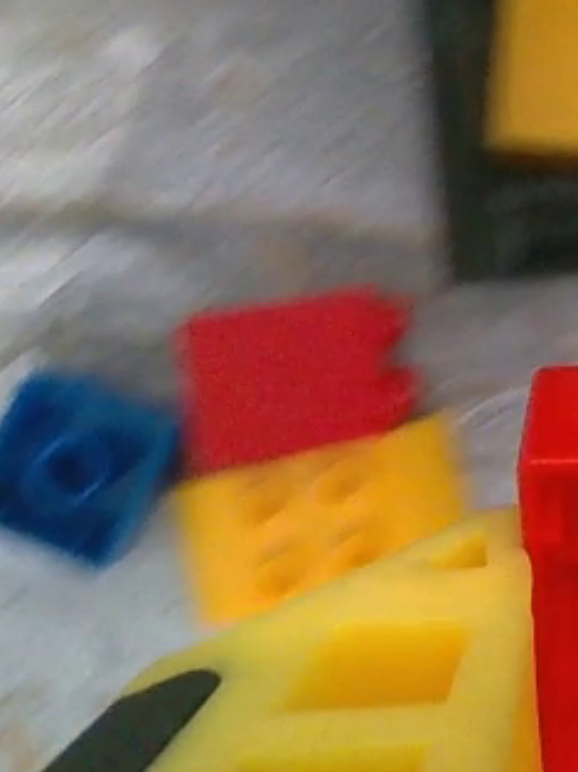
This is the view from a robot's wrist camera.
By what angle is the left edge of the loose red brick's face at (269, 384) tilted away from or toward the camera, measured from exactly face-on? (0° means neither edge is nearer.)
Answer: 10° away
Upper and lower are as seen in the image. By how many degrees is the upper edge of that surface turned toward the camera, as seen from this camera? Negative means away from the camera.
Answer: 5
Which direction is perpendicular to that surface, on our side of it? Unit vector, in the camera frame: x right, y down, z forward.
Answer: x=-0.16, y=0.08, z=-0.98
